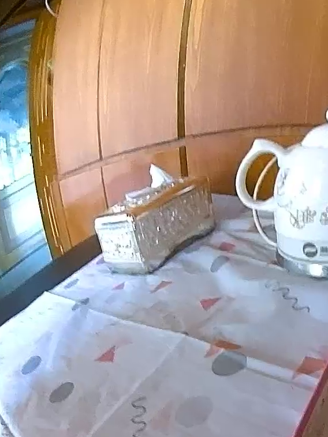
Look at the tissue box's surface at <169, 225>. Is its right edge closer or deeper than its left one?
deeper
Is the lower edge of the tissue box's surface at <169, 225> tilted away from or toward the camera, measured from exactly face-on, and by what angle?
2 degrees away
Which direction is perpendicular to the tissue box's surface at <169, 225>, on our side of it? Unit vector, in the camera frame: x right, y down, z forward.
x=0.62, y=0.01, z=-0.78
